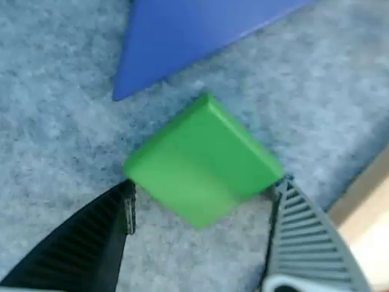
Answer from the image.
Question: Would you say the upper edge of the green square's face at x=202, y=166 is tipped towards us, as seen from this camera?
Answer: yes

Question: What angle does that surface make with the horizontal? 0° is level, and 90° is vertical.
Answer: 2 degrees

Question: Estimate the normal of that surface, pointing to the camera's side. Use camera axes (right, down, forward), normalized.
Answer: x=0.03, y=0.56, z=-0.83

